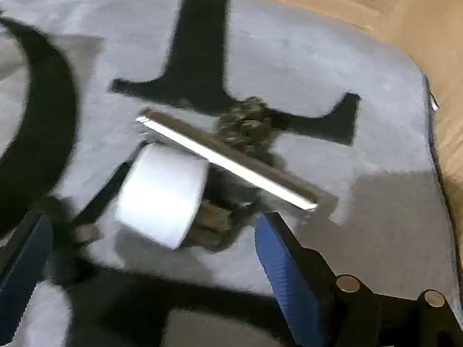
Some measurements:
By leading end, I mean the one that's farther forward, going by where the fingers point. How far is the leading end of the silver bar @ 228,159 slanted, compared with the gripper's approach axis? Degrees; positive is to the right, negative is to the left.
-53

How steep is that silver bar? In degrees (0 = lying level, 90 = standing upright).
12 degrees

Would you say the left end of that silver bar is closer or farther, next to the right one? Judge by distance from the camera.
farther

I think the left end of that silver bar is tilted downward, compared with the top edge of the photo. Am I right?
no

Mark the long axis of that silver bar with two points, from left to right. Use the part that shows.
139,113 and 317,204

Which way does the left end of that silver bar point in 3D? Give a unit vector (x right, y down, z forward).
[-0.86, -0.45, 0.25]

